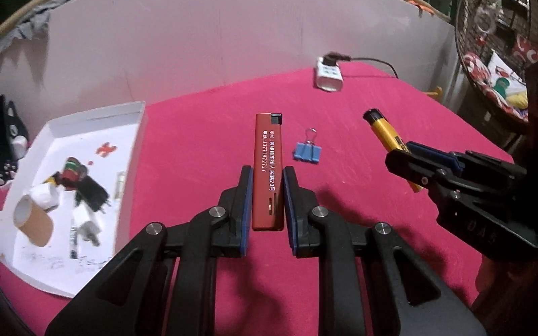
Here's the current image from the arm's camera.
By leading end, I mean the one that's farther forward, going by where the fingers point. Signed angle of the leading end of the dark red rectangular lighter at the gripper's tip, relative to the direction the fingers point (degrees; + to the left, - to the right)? -1
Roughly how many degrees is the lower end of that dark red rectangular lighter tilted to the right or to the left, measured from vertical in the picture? 1 degree to the left
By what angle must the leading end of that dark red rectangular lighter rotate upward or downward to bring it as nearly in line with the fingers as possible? turn it 34 degrees downward
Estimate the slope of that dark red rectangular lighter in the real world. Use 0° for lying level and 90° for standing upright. 12 degrees
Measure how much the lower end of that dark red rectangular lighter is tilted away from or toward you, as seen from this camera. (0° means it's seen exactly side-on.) 30 degrees toward me
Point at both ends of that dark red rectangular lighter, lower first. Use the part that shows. 266,230 and 268,113
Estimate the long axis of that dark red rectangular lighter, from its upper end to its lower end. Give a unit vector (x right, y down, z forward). x=-0.01, y=0.88, z=-0.48
